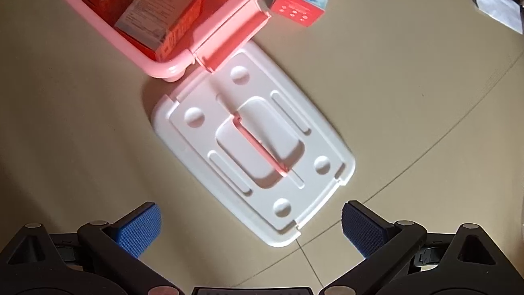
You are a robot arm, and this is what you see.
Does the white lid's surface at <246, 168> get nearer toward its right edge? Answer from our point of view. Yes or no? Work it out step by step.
Normal (right, down, forward): (0.24, 0.00, -0.97)
Result: No.

